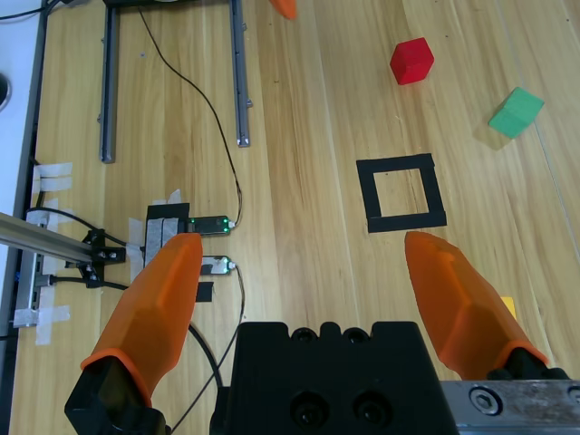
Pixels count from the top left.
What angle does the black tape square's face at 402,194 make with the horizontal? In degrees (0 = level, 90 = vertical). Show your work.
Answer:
Normal (right, down, forward): [-0.03, -0.28, -0.96]
Up: [-0.02, -0.28, -0.96]
Result: 0 degrees
